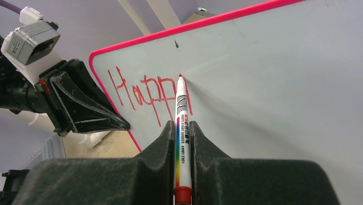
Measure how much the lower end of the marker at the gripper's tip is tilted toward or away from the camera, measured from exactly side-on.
Toward by 55°
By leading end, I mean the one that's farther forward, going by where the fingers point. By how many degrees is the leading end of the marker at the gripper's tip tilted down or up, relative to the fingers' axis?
Down by 14°
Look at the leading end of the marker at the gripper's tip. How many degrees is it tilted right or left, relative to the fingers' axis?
Left by 2°
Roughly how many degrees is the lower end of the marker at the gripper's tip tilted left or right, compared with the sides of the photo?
Right by 1°
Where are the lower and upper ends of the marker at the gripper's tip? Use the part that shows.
[183, 204] and [180, 75]
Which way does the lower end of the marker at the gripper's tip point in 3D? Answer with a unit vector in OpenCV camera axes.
[0.01, 0.52, -0.85]
